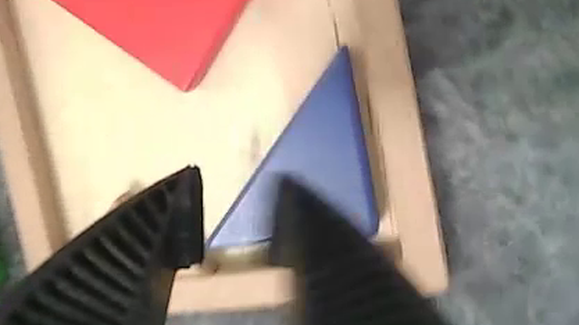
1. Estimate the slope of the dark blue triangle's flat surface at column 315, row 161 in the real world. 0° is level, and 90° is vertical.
2°
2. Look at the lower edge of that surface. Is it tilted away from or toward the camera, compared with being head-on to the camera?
away
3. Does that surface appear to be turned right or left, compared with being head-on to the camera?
left
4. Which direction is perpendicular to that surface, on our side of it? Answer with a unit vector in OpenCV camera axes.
x=-0.27, y=0.25, z=-0.93
